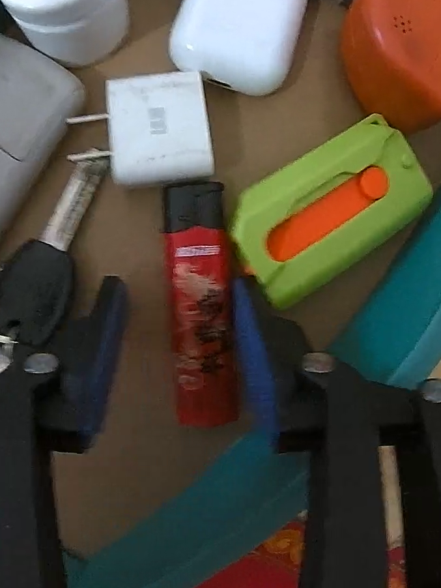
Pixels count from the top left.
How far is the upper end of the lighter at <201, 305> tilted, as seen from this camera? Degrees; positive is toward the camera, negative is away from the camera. 10
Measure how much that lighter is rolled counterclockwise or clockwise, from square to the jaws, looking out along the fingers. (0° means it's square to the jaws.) counterclockwise by 6°
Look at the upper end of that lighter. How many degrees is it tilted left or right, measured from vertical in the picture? left by 5°
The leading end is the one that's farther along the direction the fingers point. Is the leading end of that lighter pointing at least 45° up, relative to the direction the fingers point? yes
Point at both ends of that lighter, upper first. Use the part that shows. <189, 181> and <212, 428>
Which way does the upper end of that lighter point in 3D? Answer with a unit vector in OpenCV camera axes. x=-0.09, y=-0.99, z=-0.14
